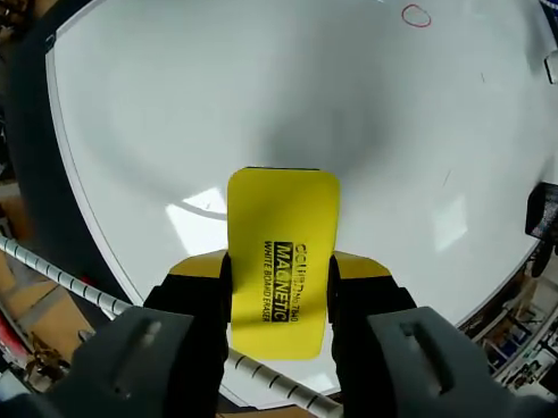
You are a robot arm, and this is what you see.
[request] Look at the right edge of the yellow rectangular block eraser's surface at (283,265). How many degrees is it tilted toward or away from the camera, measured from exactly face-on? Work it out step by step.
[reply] Normal (right, down, forward): [-0.01, 0.17, -0.98]
Result: 0 degrees.
